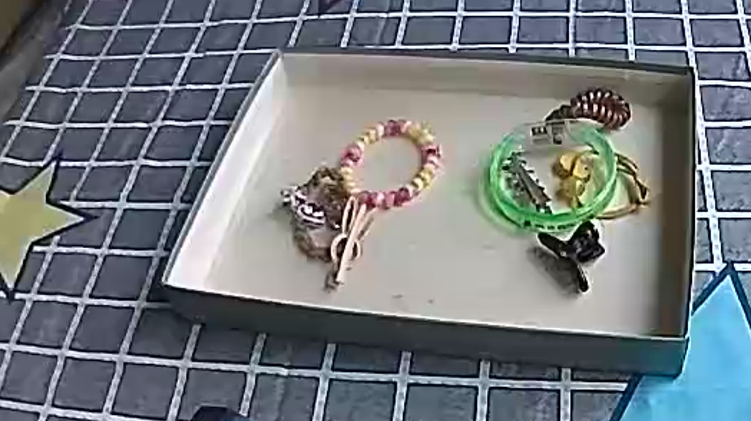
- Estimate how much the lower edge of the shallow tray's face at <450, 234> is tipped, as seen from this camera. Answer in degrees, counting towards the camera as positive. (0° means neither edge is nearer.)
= 39
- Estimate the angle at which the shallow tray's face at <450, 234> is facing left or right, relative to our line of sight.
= left by 9°
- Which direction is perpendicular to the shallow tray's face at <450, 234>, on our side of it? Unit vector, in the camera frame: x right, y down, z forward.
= x=-0.19, y=-0.65, z=-0.74
